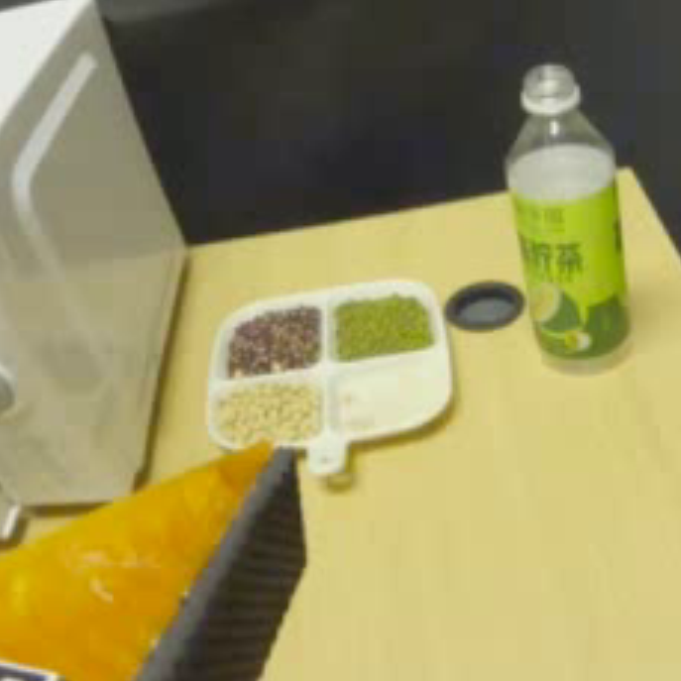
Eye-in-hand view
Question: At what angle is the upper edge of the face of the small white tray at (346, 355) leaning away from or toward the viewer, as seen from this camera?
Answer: 46° away from the viewer.

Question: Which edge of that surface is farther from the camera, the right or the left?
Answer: The left edge.

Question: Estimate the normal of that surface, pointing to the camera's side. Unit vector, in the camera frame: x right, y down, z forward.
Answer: [-0.26, -0.71, -0.65]

